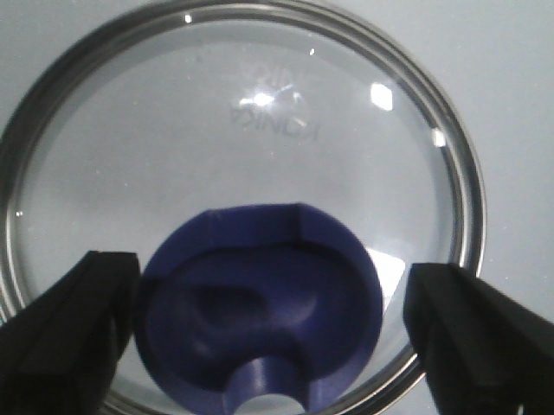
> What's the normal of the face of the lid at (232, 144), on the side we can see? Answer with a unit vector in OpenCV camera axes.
(0.11, 0.24, -0.96)
